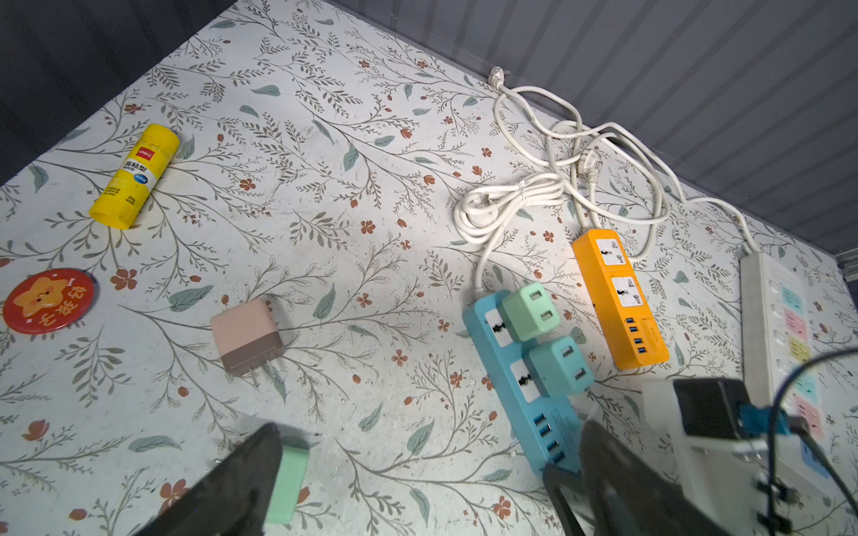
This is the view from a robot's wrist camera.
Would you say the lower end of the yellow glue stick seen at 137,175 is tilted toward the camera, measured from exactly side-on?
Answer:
Yep.
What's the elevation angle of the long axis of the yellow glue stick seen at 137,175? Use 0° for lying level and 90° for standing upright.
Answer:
1 deg.
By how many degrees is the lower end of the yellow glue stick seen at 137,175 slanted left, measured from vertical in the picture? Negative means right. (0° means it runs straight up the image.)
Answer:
33
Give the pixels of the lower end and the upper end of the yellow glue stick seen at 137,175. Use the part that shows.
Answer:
105,225 and 168,128
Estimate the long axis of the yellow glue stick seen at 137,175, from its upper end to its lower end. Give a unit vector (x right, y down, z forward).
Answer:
x=-0.11, y=0.89, z=-0.43
